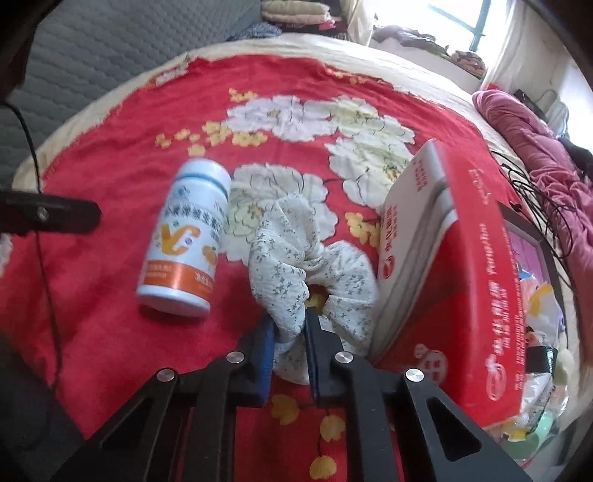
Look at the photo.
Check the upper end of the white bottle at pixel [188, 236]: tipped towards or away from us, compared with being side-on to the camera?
Away
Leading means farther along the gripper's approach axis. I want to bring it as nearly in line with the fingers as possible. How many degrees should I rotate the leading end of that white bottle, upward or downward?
Turn it down by 49 degrees
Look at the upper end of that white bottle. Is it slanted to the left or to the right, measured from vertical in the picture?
Right
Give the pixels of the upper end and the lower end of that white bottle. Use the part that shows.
[211, 160] and [173, 314]
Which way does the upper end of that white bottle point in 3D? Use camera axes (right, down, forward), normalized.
(0.00, -0.87, 0.50)
